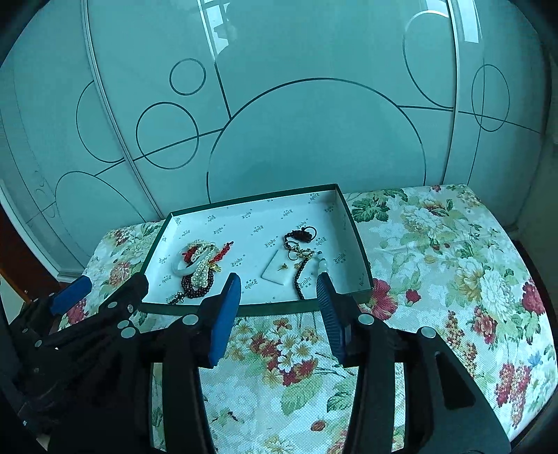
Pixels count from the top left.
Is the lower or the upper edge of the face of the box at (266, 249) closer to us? Lower.
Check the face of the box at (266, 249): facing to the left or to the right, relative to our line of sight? Left.
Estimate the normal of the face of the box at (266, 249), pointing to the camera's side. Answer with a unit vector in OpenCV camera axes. x=-0.18, y=-0.72, z=-0.67
